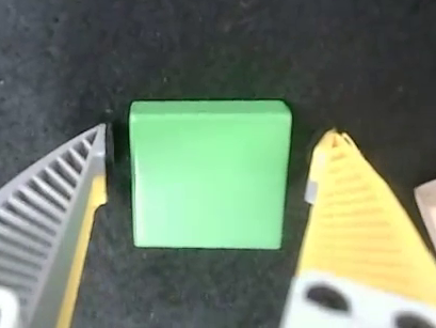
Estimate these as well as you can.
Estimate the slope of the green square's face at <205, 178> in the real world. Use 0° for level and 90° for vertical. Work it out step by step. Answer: Normal (right, down, forward): (0.08, 0.48, -0.87)
Up: (0.11, 0.51, -0.86)
Result: 2 degrees
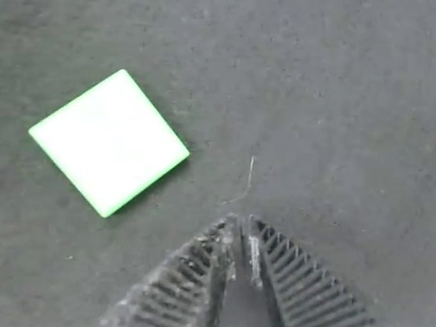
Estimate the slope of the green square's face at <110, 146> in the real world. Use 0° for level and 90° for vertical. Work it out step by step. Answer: Normal (right, down, forward): (0.13, -0.02, -0.99)
Up: (0.14, 0.01, -0.99)
Result: 2 degrees
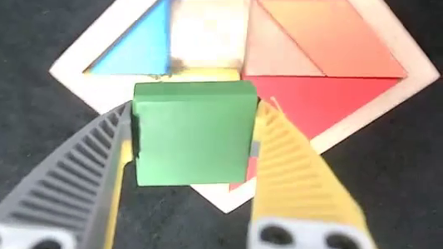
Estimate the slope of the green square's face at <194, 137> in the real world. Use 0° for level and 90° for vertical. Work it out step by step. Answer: Normal (right, down, forward): (0.13, 0.60, -0.79)
Up: (0.10, 0.59, -0.80)
Result: 2 degrees
